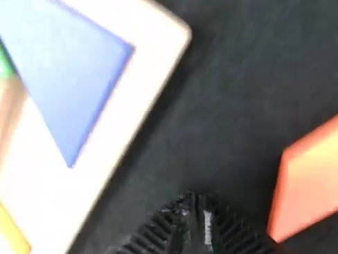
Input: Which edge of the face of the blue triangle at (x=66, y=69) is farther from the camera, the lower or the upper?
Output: lower
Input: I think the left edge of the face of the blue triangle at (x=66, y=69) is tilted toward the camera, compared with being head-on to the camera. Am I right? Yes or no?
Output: no
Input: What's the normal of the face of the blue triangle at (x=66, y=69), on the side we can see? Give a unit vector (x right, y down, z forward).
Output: (-0.14, 0.36, -0.92)
